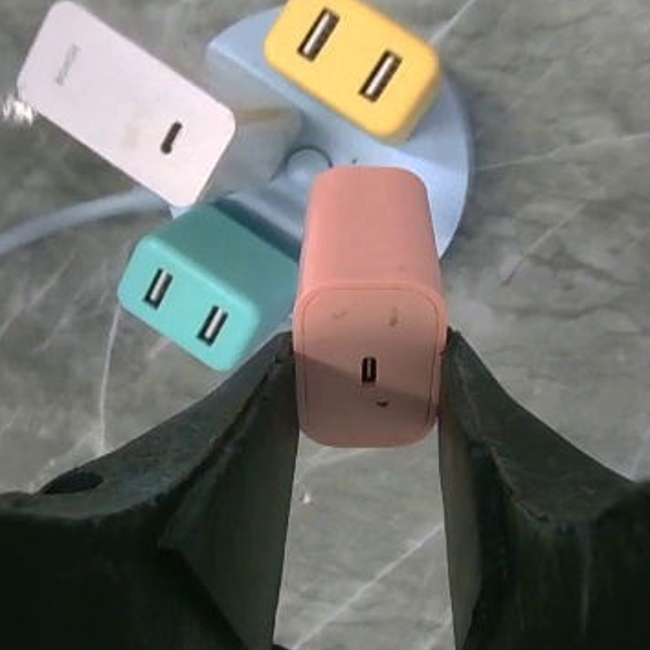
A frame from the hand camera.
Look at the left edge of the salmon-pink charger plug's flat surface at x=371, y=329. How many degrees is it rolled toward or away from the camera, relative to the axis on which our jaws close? 3 degrees toward the camera
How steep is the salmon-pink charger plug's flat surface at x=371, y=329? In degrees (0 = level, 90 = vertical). 23 degrees
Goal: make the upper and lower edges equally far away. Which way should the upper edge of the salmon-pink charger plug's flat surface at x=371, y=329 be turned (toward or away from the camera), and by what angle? Turn it 39 degrees away from the camera
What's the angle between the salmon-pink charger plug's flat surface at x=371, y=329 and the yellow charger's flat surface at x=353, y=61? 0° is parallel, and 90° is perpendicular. 26 degrees
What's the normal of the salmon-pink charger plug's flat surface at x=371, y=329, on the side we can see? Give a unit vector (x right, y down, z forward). (-0.03, 0.62, -0.78)
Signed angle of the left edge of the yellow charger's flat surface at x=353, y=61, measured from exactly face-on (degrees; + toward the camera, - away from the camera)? -7
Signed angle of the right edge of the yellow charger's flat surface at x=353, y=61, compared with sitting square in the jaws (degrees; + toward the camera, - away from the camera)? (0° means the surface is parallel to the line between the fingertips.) 3
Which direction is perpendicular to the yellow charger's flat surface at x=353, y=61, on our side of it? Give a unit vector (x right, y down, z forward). (-0.16, 0.23, -0.96)
